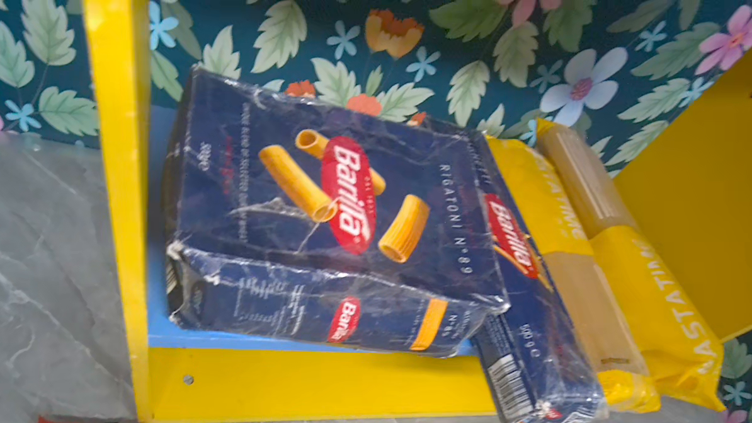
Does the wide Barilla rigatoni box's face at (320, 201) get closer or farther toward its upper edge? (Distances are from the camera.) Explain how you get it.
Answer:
Normal (right, down, forward): x=0.41, y=-0.69, z=-0.60
Result: Farther.
